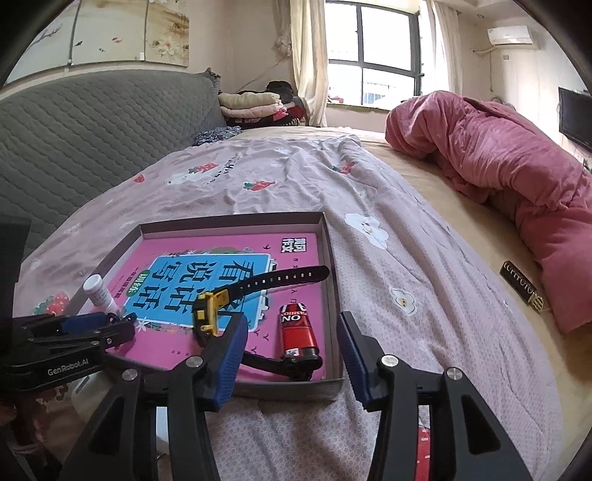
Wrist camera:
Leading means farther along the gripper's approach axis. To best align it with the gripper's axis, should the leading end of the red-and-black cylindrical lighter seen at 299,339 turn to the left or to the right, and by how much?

Turn it right by 9 deg

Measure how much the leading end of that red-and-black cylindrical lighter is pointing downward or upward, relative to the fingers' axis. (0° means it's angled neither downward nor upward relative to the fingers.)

Up by 1 deg

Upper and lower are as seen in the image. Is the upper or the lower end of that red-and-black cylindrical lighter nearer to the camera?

Lower

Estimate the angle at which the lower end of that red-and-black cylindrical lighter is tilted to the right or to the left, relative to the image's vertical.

Right by 17 deg

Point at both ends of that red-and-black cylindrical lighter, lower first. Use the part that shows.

310,375 and 288,303

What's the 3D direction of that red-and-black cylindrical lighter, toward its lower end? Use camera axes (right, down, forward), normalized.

(0.16, 0.20, -0.97)

